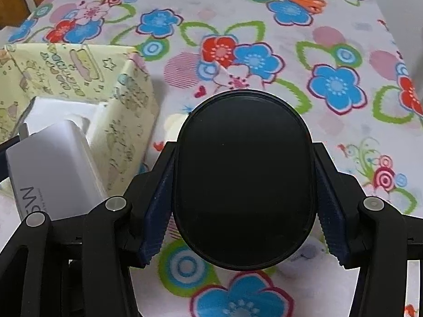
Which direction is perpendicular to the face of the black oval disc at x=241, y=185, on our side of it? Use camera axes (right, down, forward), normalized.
[-0.10, -0.32, -0.94]
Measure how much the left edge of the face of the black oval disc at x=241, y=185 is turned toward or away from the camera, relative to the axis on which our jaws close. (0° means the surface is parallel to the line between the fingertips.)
0°
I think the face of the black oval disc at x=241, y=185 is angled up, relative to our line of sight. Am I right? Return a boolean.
true
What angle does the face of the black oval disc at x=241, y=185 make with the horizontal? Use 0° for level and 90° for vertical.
8°
